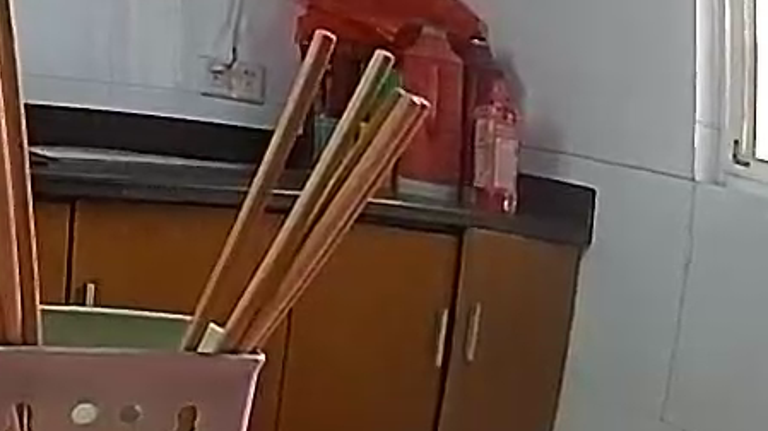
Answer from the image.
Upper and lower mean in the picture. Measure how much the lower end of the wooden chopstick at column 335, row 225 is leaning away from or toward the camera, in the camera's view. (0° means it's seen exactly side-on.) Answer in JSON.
{"direction": "away", "degrees": 8}
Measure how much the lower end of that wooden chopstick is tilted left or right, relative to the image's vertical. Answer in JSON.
{"direction": "left", "degrees": 33}
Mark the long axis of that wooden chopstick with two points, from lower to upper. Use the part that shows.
column 248, row 354 and column 417, row 94
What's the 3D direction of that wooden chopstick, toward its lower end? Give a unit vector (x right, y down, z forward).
(-0.58, 0.81, 0.10)
